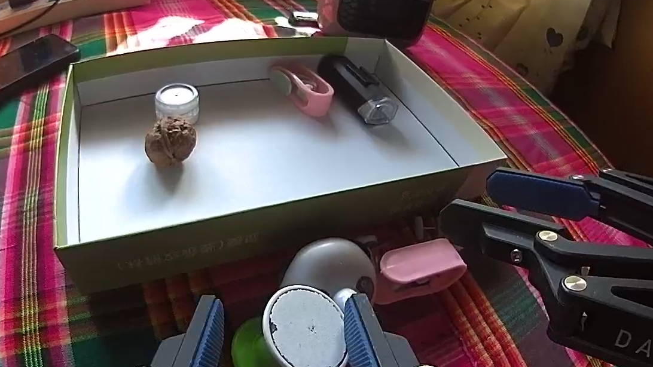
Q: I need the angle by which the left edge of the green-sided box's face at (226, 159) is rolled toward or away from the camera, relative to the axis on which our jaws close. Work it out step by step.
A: Normal (right, down, forward): (0.24, -0.67, -0.70)
Line between the fingertips: (0.99, 0.01, 0.13)
Result: Toward the camera by 8°.
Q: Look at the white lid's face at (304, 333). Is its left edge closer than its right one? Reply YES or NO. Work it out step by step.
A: Normal (right, down, forward): (0.37, -0.67, -0.64)
Result: YES
